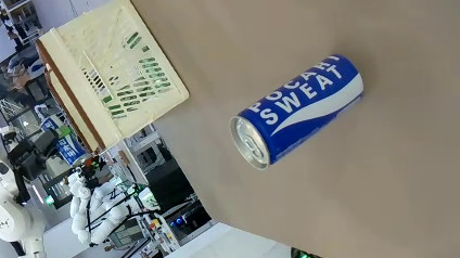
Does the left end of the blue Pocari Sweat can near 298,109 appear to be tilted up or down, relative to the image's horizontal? down
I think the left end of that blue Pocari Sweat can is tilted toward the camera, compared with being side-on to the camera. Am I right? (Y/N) Y
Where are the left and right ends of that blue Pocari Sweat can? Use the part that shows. 240,151 and 355,66
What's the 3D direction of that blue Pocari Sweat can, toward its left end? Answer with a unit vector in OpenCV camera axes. x=-0.76, y=0.52, z=-0.40
